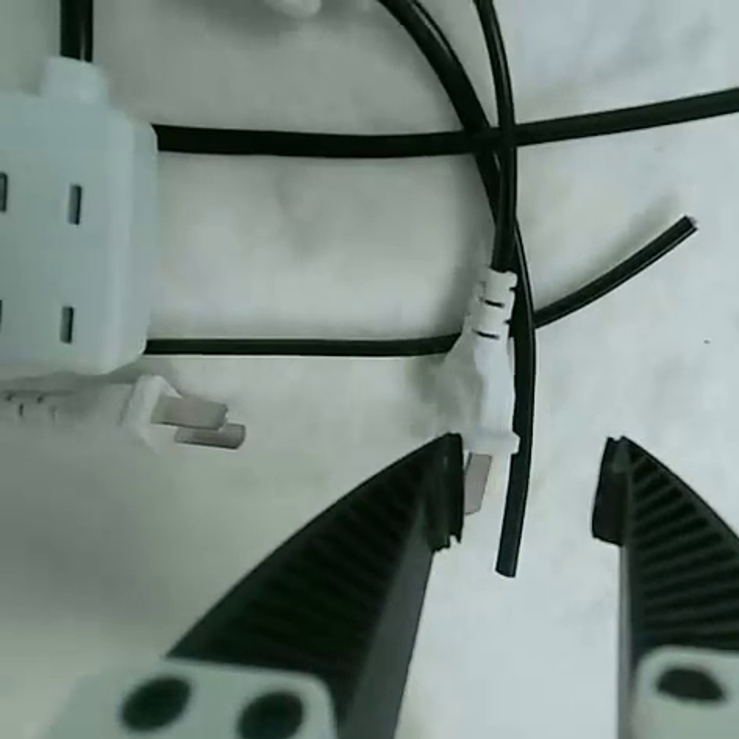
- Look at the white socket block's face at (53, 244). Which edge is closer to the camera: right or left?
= right
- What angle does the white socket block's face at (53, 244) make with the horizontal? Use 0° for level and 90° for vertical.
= 13°
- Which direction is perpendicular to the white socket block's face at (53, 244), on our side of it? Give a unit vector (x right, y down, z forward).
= x=-0.09, y=0.16, z=-0.98
